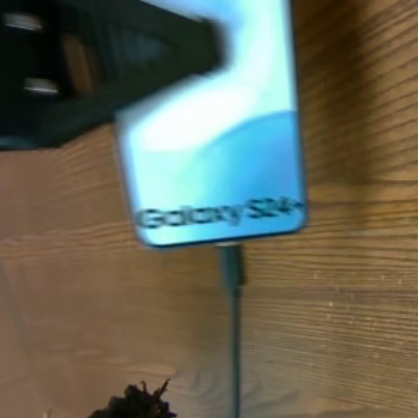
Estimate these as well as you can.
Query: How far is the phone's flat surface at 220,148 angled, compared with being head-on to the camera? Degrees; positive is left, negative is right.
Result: 6
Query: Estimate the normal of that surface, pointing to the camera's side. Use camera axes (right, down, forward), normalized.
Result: (-0.13, 0.13, -0.98)
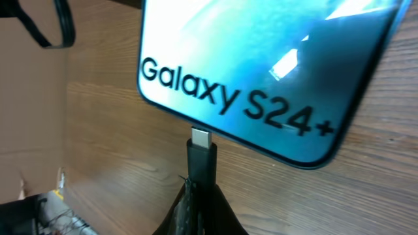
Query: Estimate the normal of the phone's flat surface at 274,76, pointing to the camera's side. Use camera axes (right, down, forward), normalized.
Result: (-0.47, 0.18, -0.86)
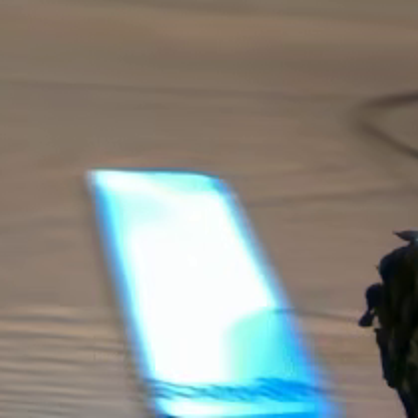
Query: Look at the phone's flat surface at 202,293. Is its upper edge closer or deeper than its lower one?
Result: deeper
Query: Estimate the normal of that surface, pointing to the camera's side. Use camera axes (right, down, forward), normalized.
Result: (0.25, -0.69, -0.68)
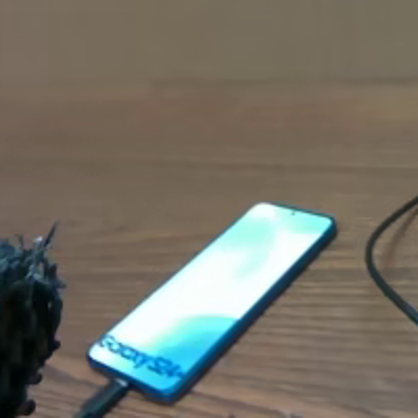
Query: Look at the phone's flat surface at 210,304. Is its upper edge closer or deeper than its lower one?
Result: deeper
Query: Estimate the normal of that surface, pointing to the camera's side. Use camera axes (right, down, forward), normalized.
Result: (-0.28, -0.82, -0.50)
